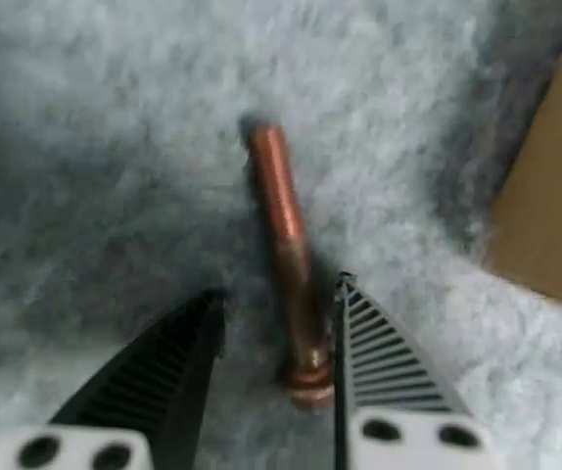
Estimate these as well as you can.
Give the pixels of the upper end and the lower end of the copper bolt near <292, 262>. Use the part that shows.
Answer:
<266, 125> and <320, 406>
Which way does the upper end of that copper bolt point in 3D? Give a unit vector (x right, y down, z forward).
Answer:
(-0.18, -0.97, -0.17)
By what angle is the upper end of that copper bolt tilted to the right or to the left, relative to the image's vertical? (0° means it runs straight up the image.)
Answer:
11° left
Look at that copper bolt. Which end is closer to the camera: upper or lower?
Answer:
Upper
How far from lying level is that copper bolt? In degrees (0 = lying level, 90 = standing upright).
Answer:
1°
